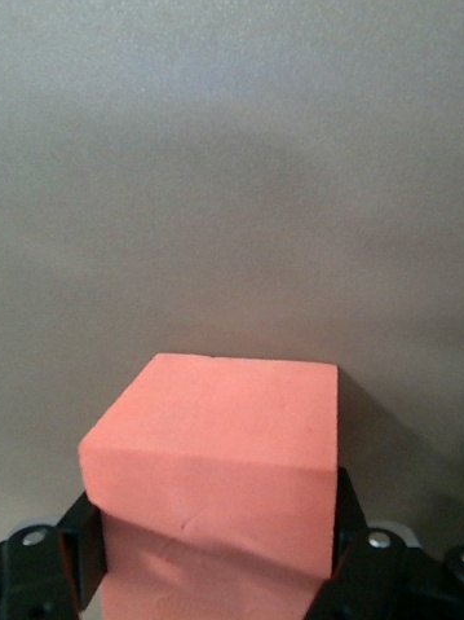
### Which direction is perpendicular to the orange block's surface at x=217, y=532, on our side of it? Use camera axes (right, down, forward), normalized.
x=-0.17, y=0.28, z=-0.95

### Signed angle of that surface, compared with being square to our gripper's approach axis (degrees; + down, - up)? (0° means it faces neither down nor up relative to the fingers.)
12

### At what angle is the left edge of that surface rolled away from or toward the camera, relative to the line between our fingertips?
7° away.

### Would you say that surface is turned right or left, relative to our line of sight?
Left.

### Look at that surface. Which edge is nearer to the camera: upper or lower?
Upper.

